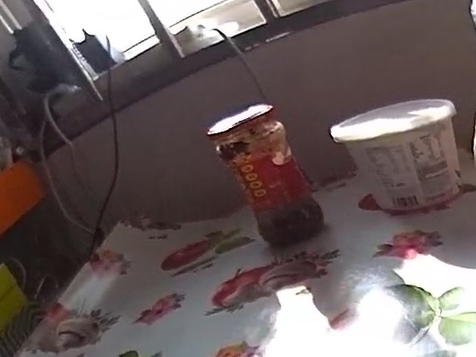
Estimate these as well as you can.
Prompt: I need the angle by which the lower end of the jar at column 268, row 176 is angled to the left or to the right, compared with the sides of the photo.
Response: 25° to the right

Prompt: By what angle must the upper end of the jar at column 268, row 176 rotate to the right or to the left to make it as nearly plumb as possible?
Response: Turn it 1° to the left

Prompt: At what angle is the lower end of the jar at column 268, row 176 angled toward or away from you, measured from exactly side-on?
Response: 14° away from me

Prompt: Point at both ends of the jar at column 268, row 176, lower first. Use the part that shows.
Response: column 298, row 242 and column 237, row 112

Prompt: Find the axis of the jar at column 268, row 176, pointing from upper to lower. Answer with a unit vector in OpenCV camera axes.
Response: [0.41, 0.88, 0.22]

